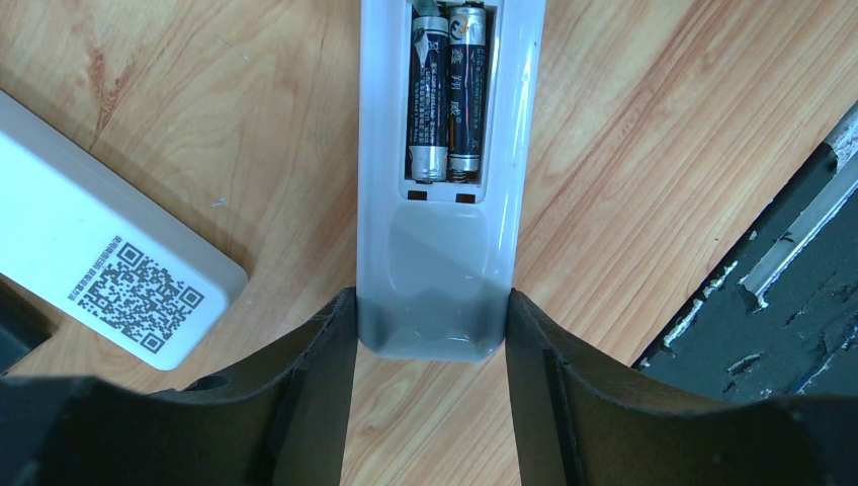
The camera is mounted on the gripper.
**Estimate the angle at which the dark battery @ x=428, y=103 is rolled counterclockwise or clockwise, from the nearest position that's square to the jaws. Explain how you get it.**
Ends: upper x=428, y=16; lower x=428, y=181
Axis, lower to upper (right, down, forward): (0.00, -0.97, -0.24)
Fingers: (0.01, -0.77, 0.64)
Result: 1° counterclockwise

